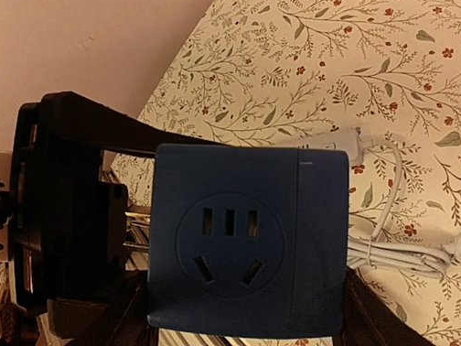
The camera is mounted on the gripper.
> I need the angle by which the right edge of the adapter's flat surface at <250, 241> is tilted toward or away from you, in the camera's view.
1° toward
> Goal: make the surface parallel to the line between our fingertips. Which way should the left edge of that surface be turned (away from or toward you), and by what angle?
turn it 3° toward me
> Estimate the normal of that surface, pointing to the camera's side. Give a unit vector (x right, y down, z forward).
[-0.09, -0.12, -0.99]
